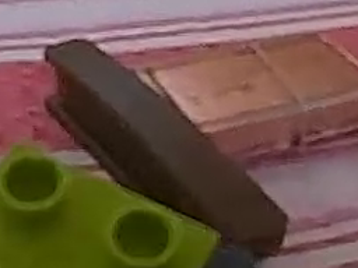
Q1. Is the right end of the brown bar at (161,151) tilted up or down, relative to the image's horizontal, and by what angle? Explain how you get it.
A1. Ends: right (281,244); left (41,57)
Result: Down by 38 degrees

